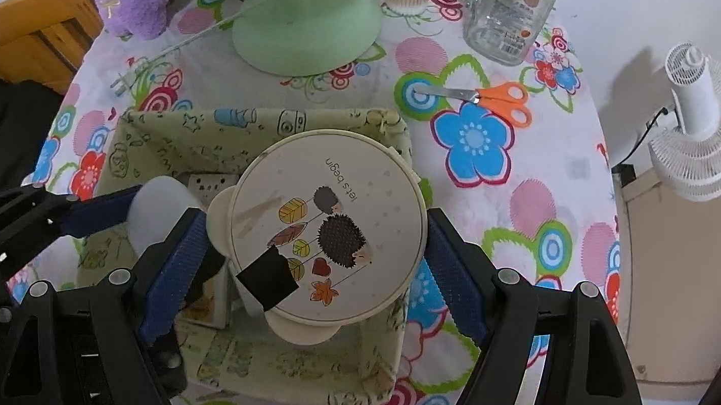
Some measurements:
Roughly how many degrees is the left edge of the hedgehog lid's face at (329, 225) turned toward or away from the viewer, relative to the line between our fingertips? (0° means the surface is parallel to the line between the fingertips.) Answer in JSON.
{"direction": "away", "degrees": 7}
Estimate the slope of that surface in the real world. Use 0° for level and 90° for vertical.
8°
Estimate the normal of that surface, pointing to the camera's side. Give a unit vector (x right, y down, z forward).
x=0.03, y=-0.11, z=-0.99
